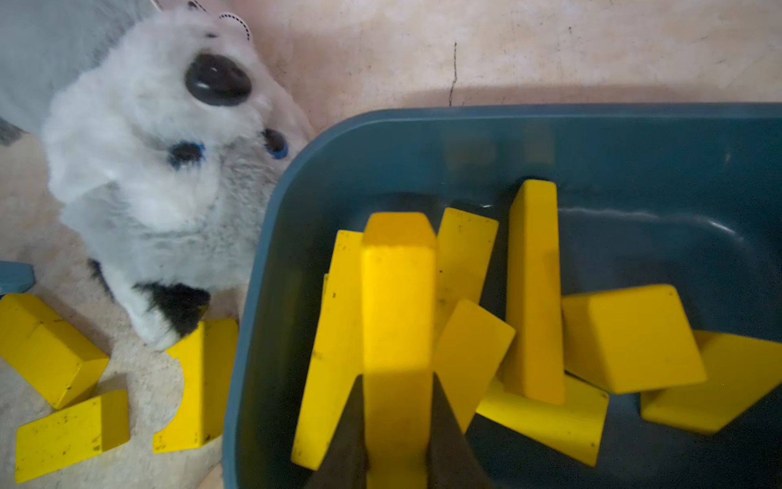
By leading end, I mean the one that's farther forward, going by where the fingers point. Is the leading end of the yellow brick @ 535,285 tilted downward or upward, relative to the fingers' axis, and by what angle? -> up by 40°
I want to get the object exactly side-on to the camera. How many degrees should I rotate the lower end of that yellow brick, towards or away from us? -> turn it away from us by 21°
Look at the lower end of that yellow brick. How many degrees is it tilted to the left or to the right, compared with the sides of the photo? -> right by 1°
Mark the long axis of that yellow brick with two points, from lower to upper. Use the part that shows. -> 536,400 and 533,179
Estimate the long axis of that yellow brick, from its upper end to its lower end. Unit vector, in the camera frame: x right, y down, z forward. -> x=-0.19, y=0.90, z=-0.39
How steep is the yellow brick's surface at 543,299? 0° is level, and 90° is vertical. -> 10°
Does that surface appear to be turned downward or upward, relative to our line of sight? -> up
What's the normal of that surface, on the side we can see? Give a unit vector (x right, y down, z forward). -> x=-0.12, y=-0.40, z=-0.91
